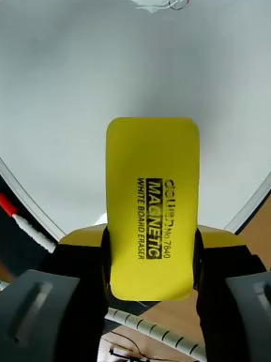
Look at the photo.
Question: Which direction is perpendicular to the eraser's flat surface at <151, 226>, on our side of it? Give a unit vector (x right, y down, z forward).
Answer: (-0.02, 0.01, -1.00)

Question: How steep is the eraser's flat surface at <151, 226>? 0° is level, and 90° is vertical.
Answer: 8°.

